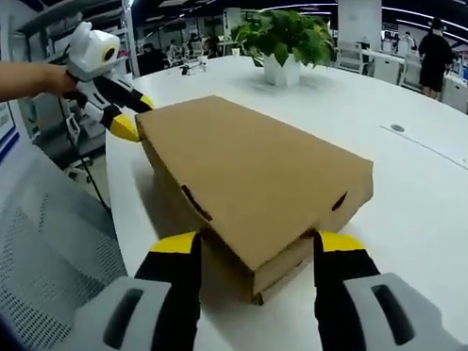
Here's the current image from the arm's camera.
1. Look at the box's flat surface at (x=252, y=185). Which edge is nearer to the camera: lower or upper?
lower
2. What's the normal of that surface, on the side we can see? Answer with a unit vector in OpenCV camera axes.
(-0.10, -0.75, -0.65)
